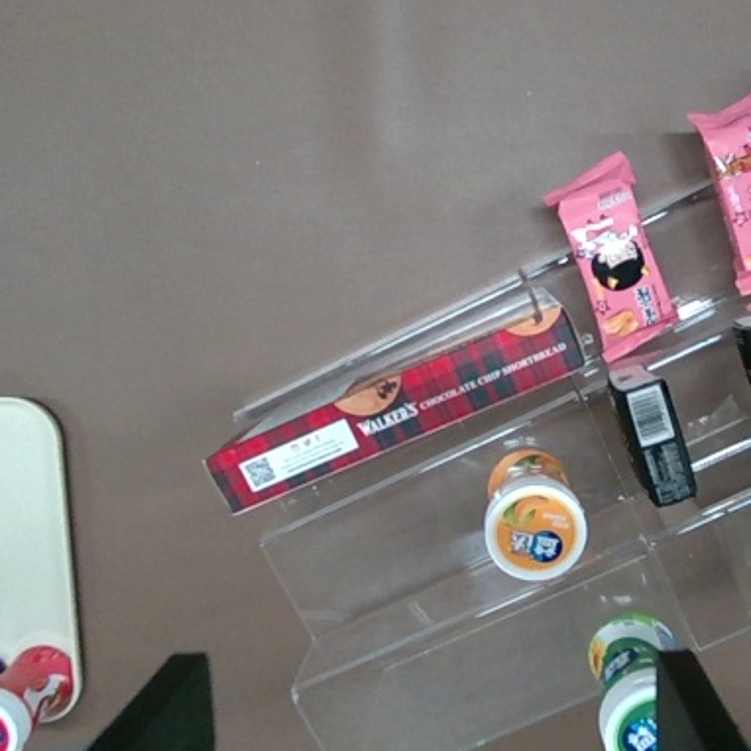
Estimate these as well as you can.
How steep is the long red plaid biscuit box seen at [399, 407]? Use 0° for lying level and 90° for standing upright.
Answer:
1 degree
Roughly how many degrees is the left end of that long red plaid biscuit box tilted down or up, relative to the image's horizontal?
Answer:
Down by 23 degrees
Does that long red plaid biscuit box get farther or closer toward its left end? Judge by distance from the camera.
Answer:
Farther
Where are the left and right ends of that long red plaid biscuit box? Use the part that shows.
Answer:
[215, 484] and [575, 334]
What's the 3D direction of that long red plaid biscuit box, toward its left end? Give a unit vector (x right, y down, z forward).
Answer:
(-0.90, 0.38, 0.21)
